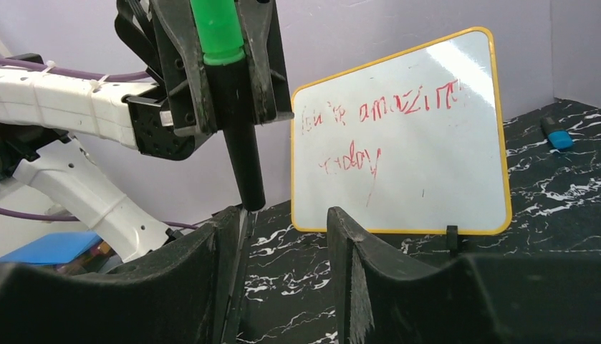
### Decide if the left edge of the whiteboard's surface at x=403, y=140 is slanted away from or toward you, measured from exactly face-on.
Away.

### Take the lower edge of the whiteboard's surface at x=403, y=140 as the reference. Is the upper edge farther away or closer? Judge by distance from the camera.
Farther away.

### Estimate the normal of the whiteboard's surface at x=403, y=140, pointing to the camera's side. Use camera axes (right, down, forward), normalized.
(-0.63, -0.11, -0.77)

